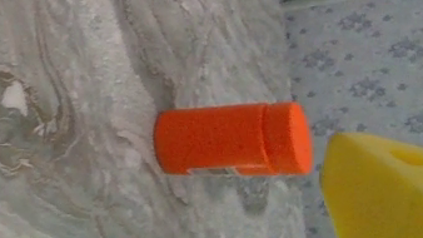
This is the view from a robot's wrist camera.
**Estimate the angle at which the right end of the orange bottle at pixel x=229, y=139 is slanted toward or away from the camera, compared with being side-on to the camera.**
Toward by 23 degrees.

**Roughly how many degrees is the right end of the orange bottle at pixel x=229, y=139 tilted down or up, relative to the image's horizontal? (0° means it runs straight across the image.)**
Up by 1 degree.

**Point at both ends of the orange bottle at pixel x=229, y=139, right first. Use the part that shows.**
x=310, y=138 and x=155, y=140

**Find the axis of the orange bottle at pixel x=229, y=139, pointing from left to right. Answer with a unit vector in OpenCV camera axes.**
x=0.91, y=-0.06, z=-0.41

